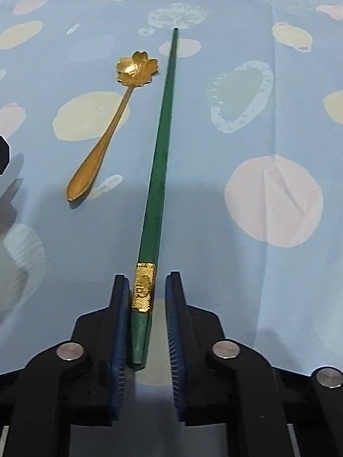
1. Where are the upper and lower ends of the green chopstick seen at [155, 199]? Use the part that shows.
[176, 28] and [133, 369]
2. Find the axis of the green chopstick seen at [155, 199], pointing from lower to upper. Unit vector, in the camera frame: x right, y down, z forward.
x=0.07, y=-0.85, z=0.53
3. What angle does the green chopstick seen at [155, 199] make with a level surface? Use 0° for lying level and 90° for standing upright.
2 degrees.
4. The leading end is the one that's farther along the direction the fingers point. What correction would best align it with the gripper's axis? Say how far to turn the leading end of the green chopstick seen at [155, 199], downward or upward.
Turn it 39 degrees down.
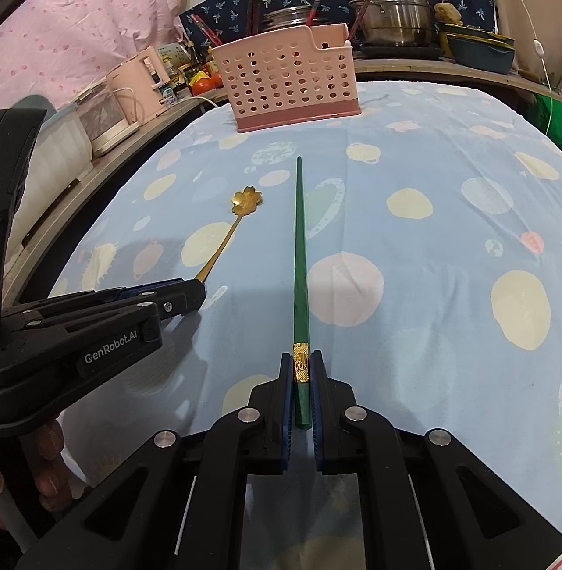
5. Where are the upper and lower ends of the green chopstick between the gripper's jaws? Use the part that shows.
[299, 156] and [302, 429]
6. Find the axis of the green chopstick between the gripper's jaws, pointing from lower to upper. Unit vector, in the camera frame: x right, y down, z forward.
x=0.03, y=-0.77, z=0.63
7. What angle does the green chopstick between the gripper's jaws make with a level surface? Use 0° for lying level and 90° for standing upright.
2 degrees.
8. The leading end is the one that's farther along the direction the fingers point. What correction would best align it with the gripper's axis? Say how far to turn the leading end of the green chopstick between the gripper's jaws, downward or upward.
Turn it 38 degrees down.
